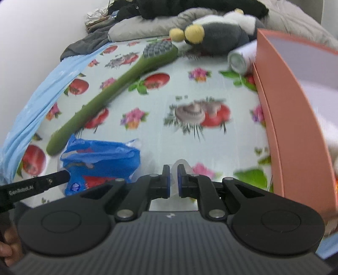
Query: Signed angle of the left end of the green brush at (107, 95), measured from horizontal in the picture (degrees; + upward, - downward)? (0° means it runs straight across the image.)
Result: -40
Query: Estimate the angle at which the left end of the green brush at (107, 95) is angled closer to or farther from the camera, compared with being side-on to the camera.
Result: Closer to the camera by 19°.
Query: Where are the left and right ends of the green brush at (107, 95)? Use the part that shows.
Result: (47, 153) and (176, 46)
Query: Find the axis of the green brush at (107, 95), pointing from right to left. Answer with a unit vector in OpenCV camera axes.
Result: (-0.63, 0.70, -0.34)
